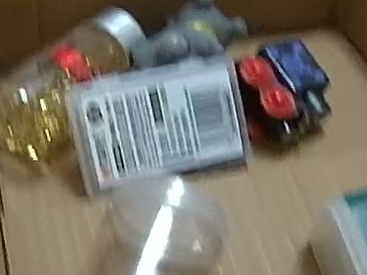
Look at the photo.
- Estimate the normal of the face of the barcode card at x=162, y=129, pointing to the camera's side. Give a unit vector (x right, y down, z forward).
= (0.30, 0.00, -0.95)
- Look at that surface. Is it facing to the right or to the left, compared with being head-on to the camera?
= To the right
